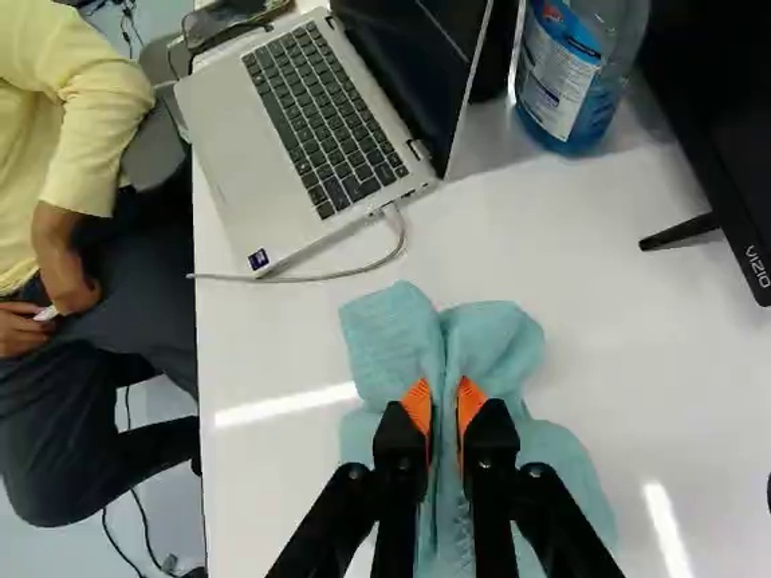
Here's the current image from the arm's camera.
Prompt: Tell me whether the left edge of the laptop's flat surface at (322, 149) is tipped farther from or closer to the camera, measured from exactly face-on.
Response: Farther from the camera

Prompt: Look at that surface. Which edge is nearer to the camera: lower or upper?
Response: The lower edge

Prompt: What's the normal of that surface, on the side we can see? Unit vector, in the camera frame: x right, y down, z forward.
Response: [-0.27, -0.37, -0.89]

